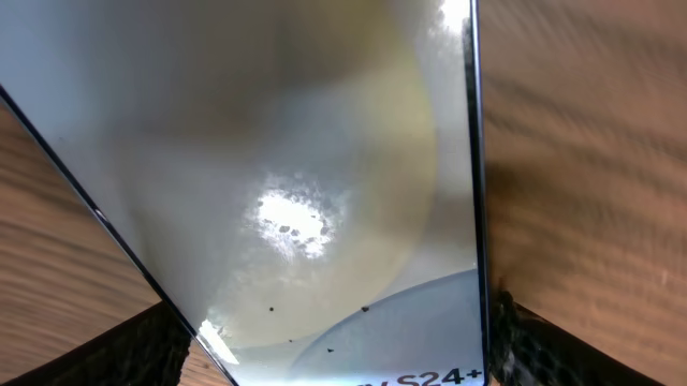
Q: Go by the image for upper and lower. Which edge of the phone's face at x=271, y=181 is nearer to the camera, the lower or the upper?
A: the upper edge
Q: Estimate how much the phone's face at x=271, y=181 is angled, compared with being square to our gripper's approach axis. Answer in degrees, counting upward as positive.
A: -3
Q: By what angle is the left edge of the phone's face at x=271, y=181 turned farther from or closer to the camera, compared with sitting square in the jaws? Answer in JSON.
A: {"direction": "none", "degrees": 0}
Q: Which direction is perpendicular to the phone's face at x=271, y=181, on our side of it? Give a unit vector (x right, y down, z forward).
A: (0.00, 0.49, -0.87)
